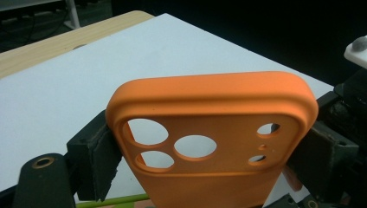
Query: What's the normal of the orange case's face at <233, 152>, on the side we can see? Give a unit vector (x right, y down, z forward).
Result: [-0.04, 0.67, -0.75]
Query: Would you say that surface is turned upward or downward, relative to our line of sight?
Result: Downward
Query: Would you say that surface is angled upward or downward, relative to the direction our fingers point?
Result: Downward
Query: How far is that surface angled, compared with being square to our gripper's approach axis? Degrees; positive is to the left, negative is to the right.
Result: 2
